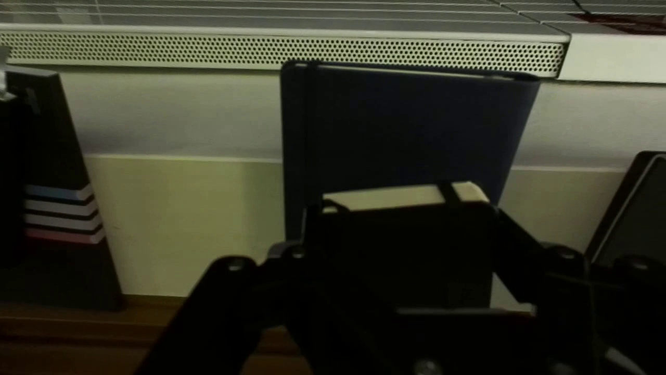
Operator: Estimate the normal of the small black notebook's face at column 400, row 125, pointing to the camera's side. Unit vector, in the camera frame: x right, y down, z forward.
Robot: [-0.07, 0.52, -0.85]
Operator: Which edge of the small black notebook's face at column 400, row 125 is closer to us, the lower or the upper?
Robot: the upper edge
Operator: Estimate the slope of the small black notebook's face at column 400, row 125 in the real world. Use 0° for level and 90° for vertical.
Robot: 0 degrees
